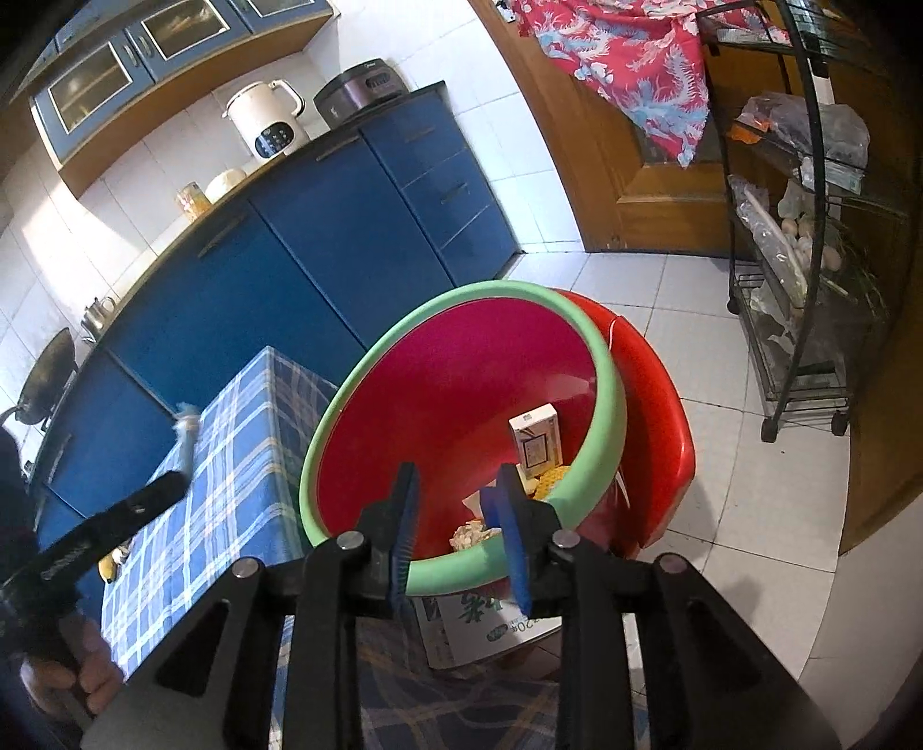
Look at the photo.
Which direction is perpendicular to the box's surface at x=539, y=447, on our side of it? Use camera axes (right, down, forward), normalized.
[0.24, 0.53, -0.82]
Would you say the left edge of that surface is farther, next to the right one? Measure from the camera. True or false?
False.
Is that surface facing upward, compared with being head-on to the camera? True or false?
False.
